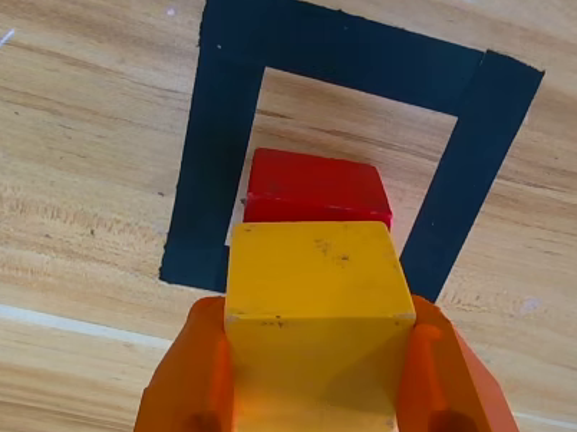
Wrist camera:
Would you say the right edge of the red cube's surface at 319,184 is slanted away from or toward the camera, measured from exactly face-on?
away
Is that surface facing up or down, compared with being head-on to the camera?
up
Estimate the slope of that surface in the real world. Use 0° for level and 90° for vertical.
89°
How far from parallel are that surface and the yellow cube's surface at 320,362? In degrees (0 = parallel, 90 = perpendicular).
85°
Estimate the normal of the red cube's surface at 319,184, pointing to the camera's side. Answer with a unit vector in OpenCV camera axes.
x=0.14, y=-0.89, z=-0.43
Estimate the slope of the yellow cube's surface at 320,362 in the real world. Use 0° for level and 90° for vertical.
7°
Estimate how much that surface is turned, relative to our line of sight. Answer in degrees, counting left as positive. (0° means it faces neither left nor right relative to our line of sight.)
-5
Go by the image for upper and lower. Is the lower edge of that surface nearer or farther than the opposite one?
farther
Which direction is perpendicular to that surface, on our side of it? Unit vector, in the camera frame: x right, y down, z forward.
x=0.01, y=0.51, z=-0.86
